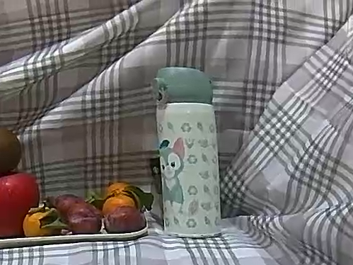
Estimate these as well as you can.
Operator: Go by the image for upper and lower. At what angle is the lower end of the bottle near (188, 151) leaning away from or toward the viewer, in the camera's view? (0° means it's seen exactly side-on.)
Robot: 1 deg toward the viewer
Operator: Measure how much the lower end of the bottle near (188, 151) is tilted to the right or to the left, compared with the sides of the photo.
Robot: 3 deg to the right
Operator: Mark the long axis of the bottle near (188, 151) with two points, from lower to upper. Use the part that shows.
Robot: (191, 236) and (181, 67)
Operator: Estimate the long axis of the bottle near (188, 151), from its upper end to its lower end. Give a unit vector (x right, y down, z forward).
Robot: x=0.03, y=1.00, z=-0.06
